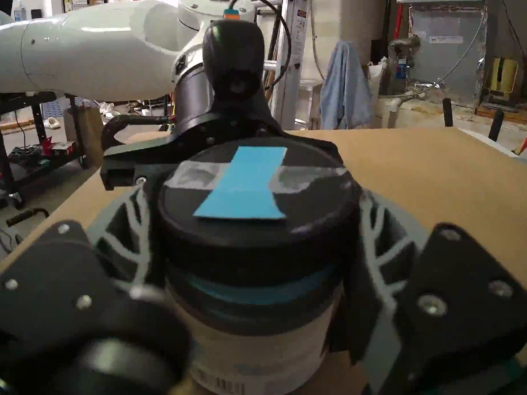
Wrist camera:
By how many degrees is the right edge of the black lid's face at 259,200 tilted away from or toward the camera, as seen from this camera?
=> Toward by 2 degrees
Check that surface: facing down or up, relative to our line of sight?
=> Up
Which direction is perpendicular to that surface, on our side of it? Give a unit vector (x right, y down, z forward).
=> (-0.02, -0.79, -0.61)
